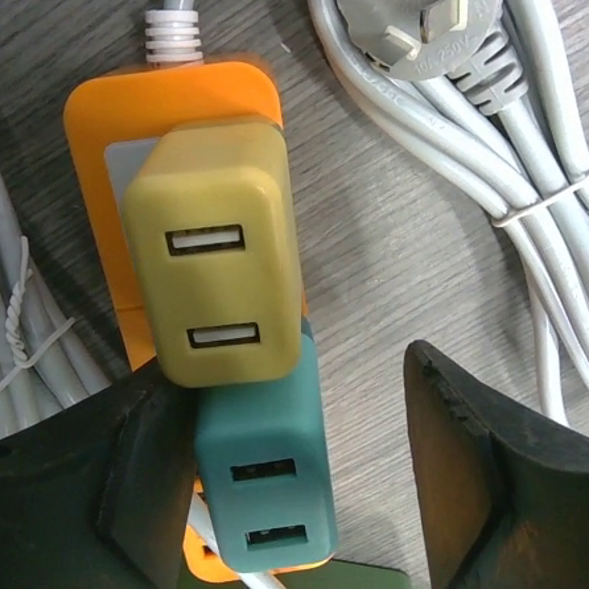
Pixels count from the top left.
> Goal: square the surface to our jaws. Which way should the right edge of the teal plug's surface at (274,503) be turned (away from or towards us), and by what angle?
Turn it 3° towards us
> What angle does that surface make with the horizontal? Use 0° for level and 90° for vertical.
2°
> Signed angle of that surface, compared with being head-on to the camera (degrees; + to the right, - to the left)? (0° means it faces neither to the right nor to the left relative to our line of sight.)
0
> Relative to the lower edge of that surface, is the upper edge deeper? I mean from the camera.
No
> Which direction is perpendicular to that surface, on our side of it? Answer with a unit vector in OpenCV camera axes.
[0.02, 0.44, -0.90]
